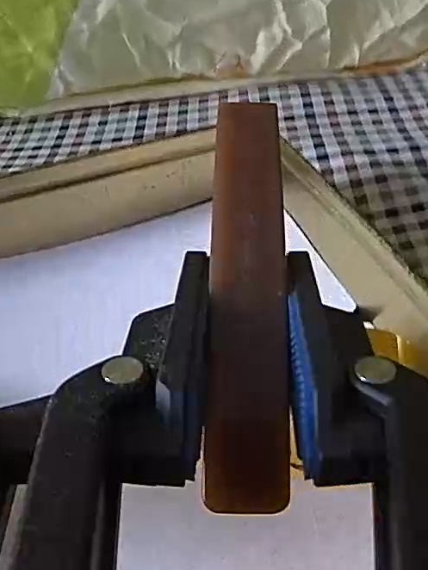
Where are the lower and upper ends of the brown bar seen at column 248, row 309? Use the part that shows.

column 250, row 513 and column 246, row 102

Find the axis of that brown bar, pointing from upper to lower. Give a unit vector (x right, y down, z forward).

[-0.02, 0.93, -0.37]

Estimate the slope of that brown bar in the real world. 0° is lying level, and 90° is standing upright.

21 degrees.

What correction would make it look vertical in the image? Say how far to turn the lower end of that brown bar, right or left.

Turn it 1 degree left.

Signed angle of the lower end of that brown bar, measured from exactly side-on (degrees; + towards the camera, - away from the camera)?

22

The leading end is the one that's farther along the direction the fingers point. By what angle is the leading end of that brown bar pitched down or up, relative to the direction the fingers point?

37 degrees up.

